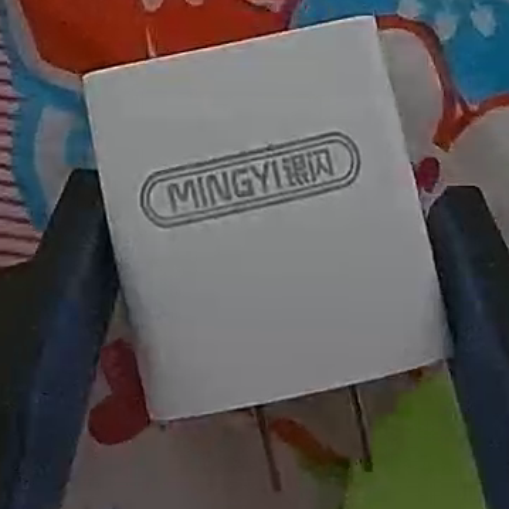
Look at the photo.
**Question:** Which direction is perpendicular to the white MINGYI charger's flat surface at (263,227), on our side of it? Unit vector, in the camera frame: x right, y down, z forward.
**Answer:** [-0.02, 0.09, -1.00]

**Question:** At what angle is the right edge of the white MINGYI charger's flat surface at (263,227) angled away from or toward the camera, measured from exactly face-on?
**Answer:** 0 degrees

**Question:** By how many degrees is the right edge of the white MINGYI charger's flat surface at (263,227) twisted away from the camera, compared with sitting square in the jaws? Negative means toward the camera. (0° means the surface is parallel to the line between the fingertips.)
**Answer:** -1

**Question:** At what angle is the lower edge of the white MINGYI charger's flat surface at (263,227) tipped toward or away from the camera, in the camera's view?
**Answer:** away from the camera by 3 degrees

